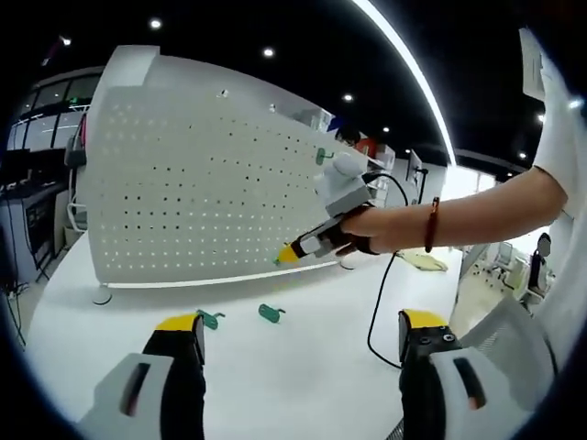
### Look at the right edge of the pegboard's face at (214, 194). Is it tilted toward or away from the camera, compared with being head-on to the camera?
Away.

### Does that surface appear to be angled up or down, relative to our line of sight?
Down.

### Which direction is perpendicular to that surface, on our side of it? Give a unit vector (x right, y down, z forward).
(0.59, 0.28, -0.76)

